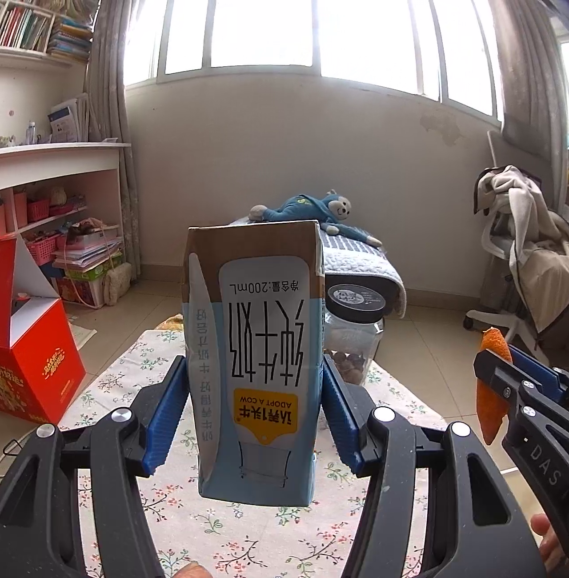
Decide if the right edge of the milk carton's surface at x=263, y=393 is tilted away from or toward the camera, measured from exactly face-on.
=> toward the camera
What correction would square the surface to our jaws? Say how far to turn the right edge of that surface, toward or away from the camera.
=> turn it 12° away from the camera
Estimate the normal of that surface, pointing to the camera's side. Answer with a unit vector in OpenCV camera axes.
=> [-0.09, -0.06, -0.99]
